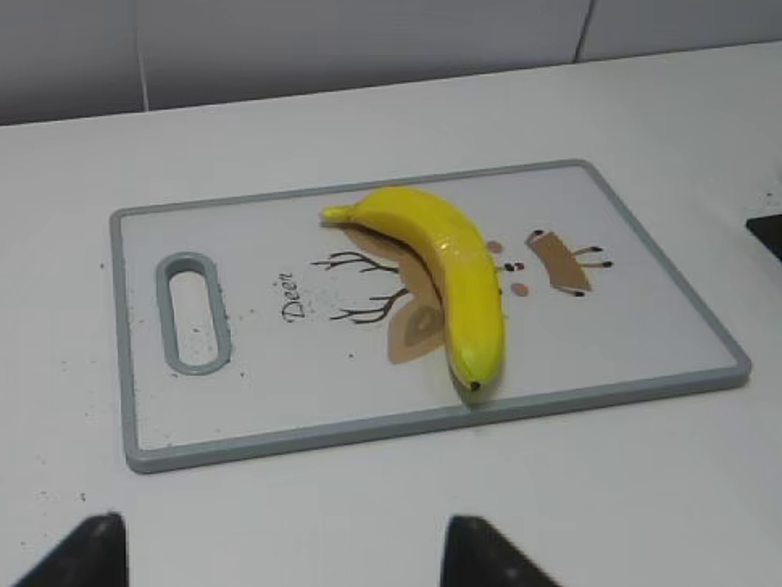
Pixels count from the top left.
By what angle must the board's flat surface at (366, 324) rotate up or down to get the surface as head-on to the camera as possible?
turn it down by 45°
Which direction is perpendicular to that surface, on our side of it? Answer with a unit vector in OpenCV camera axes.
(0.10, -0.73, -0.68)
